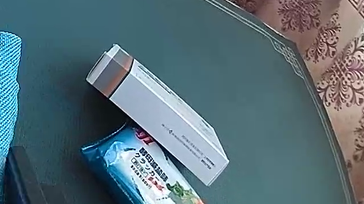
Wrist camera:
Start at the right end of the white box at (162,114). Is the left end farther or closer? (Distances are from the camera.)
Closer

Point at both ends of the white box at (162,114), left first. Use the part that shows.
(99,58) and (221,172)

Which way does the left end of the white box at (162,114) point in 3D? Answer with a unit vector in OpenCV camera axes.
(-0.74, -0.64, -0.18)

